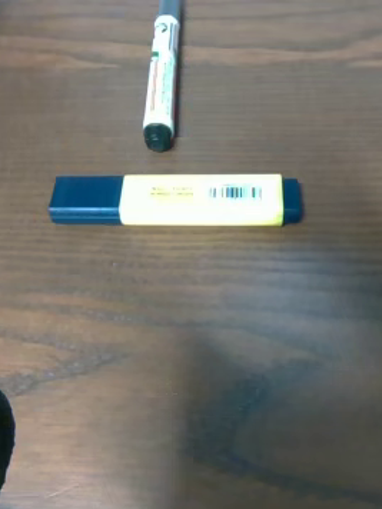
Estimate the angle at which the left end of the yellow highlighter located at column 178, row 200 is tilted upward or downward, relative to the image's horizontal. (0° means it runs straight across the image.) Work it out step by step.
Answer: Ends: left column 48, row 201; right column 301, row 200
Result: 0°
